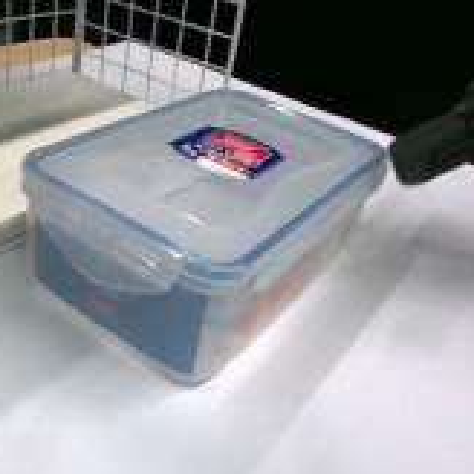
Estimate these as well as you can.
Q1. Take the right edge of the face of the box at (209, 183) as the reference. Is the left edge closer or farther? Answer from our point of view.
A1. closer

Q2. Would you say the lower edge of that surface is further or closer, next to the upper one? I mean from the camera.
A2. closer

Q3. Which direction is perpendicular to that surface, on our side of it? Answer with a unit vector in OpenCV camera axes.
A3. x=0.19, y=-0.83, z=-0.53

